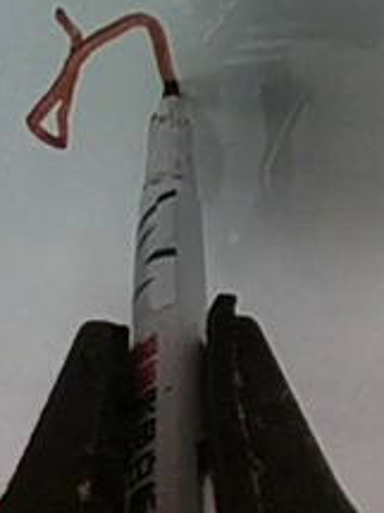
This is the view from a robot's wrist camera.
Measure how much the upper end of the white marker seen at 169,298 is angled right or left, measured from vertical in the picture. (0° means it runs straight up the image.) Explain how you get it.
Ends: upper 172,84; lower 165,512
Result: 1 degree right

